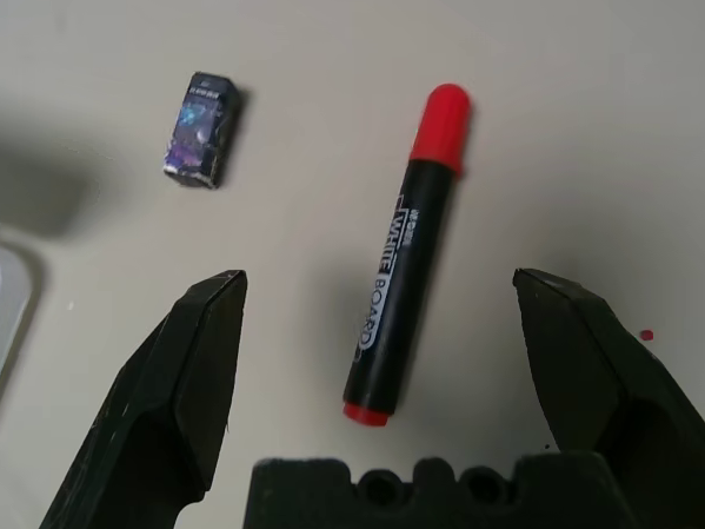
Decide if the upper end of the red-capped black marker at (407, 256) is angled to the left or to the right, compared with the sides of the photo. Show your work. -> Ends: upper (452, 84); lower (363, 424)
Result: to the right
